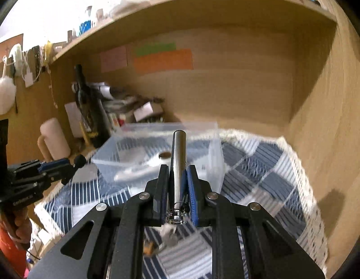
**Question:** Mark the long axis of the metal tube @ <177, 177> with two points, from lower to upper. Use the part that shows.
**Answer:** <175, 224> and <180, 130>

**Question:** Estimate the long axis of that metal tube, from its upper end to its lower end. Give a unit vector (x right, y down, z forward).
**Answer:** [-0.03, 0.70, -0.72]

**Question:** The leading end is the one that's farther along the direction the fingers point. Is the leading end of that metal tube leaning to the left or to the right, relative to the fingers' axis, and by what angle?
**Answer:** right by 3 degrees

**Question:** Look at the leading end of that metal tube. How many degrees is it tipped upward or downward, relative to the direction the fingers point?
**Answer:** up by 28 degrees

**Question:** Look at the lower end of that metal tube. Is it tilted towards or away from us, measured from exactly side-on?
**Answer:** towards

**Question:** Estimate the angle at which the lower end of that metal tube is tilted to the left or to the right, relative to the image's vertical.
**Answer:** left by 3 degrees

